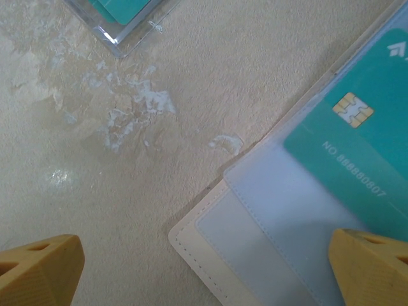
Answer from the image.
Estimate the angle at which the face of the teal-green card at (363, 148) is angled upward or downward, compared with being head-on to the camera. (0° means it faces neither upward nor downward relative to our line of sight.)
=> 8 degrees upward
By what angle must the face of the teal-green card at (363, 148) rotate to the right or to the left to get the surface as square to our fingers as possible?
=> Turn it 24 degrees to the right
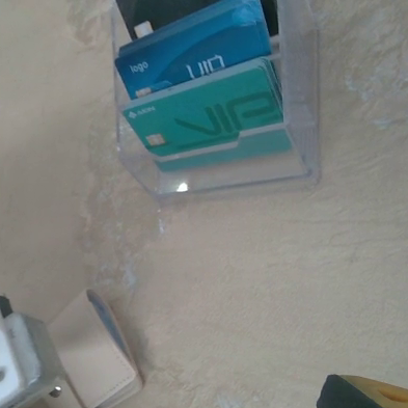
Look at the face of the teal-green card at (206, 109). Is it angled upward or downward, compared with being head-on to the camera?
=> Downward
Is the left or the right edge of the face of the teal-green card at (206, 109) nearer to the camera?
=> The right edge
